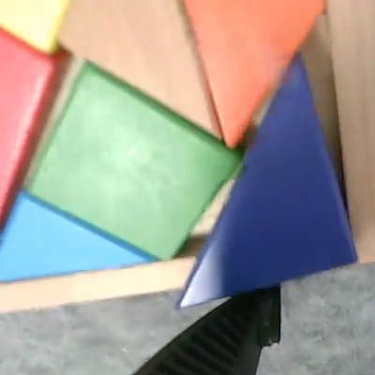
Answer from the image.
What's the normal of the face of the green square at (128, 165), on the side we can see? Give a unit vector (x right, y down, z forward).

[-0.20, 0.49, -0.85]

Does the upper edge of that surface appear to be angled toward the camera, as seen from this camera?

yes

